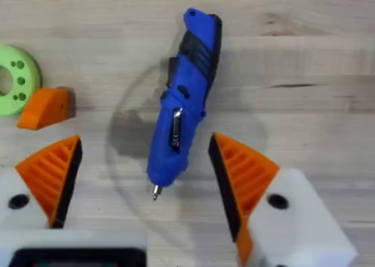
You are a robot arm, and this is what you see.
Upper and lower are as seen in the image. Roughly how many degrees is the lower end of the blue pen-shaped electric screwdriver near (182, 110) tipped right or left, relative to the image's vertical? 17 deg left.
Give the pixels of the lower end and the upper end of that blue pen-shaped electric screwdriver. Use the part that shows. (154, 200) and (212, 12)
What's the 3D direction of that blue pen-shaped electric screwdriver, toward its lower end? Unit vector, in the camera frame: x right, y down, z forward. (-0.29, 0.95, 0.08)
